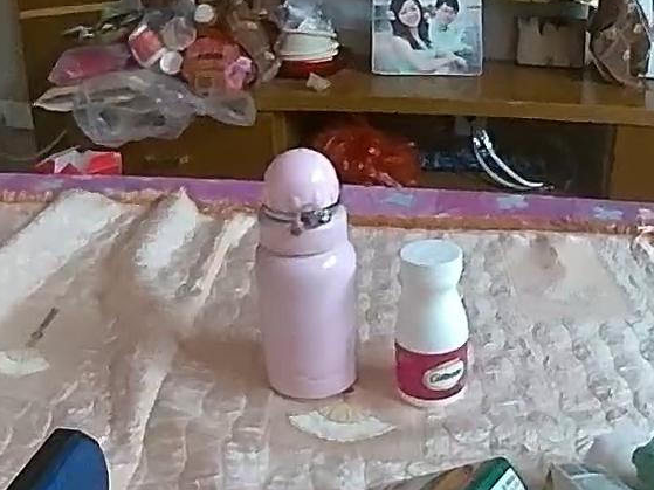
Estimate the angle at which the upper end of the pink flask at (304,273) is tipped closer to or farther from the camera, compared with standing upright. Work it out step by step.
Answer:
Ends: upper (294,148); lower (316,399)
Axis, lower to upper (right, down, forward): (-0.06, -0.94, -0.34)
Up: (-0.04, -0.90, -0.43)
Result: Farther by 6 deg
